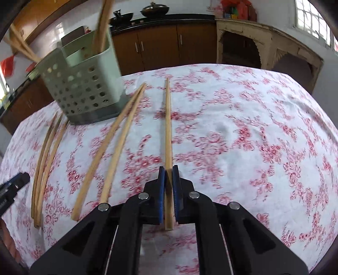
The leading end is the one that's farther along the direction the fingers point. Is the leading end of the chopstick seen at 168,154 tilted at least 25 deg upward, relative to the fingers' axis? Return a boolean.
true
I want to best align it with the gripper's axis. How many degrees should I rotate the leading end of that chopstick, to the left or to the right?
turn it right by 1 deg
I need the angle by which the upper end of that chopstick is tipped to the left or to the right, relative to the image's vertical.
left by 1 deg
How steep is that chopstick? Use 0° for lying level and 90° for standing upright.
1 deg
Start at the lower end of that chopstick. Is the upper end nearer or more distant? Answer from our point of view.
more distant
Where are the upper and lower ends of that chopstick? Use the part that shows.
167,78 and 169,230
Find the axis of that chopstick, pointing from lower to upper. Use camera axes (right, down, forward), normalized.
x=-0.01, y=-0.77, z=0.64
